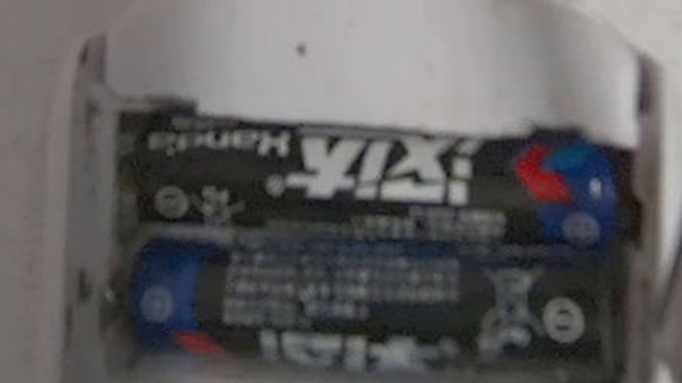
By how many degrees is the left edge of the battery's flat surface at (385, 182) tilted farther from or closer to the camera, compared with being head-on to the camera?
1 degree farther from the camera
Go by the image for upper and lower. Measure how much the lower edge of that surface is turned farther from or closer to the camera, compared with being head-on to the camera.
1 degree closer to the camera
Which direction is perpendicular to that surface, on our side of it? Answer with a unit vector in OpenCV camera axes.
[-0.06, -0.01, -1.00]
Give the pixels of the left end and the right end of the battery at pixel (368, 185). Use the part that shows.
(115, 168) and (634, 202)
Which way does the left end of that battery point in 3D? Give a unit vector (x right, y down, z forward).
[-1.00, -0.05, 0.06]
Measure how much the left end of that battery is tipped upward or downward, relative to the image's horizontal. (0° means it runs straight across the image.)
4 degrees upward
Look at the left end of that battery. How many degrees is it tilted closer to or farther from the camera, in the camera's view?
2 degrees farther from the camera
